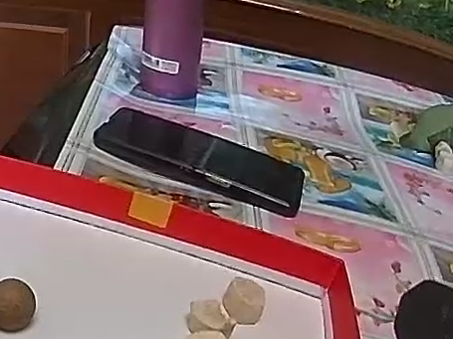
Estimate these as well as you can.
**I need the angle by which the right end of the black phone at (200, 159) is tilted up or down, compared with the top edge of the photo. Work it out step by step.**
Ends: right (302, 197); left (97, 124)
Result: 20° down

